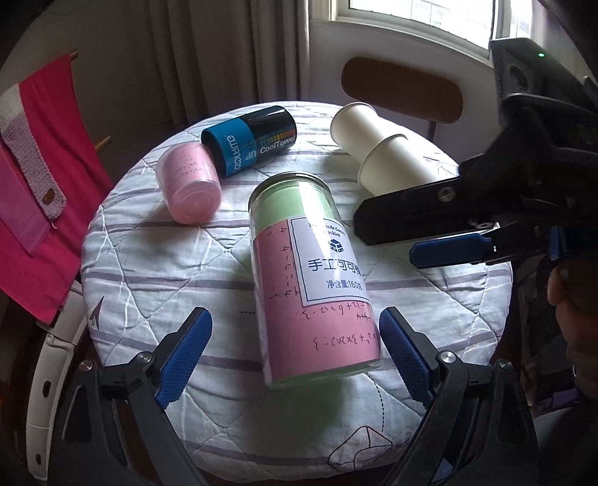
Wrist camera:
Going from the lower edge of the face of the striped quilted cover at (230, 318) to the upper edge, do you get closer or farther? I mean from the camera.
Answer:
farther
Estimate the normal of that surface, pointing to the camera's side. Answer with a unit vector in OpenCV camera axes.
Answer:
x=0.01, y=-0.60, z=-0.80
